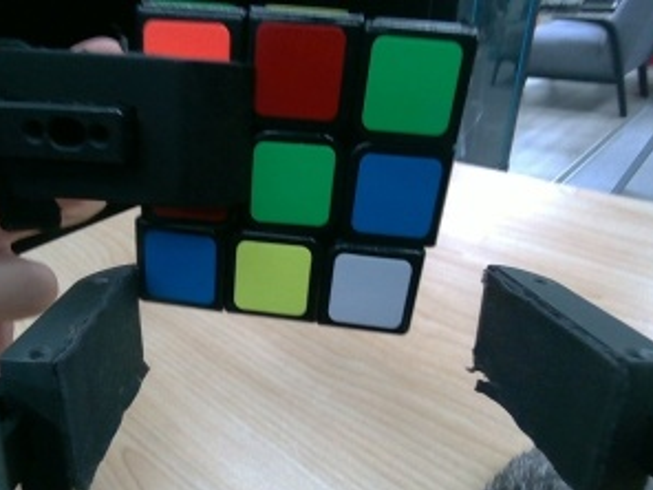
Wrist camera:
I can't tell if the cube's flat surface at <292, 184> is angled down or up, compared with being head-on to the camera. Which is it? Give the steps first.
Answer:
Normal (right, down, forward): x=0.05, y=0.40, z=-0.92
Result: Down
